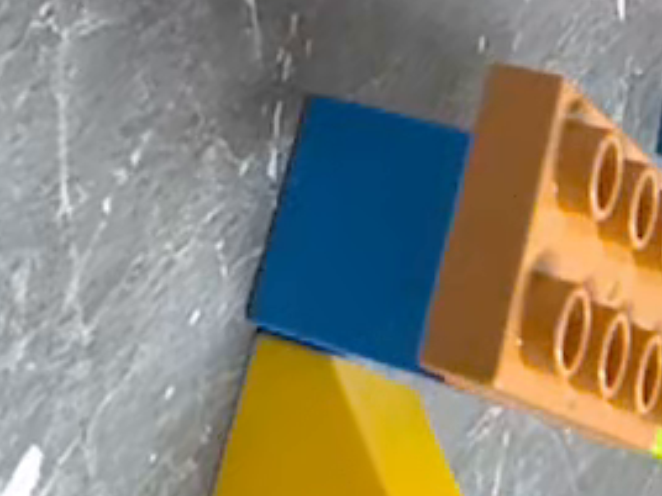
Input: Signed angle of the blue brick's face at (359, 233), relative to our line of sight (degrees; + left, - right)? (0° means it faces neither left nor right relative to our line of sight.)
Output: 13
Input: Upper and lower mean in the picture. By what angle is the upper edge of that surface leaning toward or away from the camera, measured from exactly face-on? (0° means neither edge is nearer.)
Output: Away from the camera by 8 degrees
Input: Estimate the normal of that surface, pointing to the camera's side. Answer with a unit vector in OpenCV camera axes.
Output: [-0.23, -0.13, -0.96]
